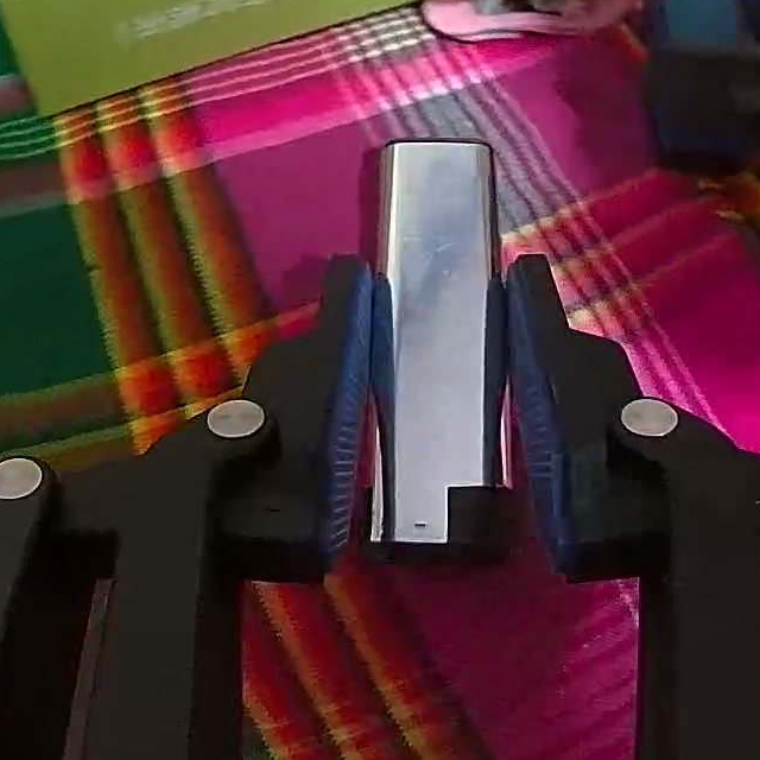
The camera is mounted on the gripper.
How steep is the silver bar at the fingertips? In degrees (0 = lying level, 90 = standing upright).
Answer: 1 degree
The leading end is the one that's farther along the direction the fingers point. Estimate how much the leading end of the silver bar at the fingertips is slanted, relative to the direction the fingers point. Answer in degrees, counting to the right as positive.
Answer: 1
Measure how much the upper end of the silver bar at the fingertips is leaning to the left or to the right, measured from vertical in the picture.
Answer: 0 degrees
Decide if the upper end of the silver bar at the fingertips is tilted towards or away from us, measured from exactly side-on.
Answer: away from us
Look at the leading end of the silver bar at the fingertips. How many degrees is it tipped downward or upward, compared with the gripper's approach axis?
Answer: upward by 35 degrees
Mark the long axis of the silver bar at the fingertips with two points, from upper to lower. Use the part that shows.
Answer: column 442, row 138 and column 439, row 560
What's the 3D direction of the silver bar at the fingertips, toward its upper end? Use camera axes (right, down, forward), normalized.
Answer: x=0.05, y=-0.96, z=0.28
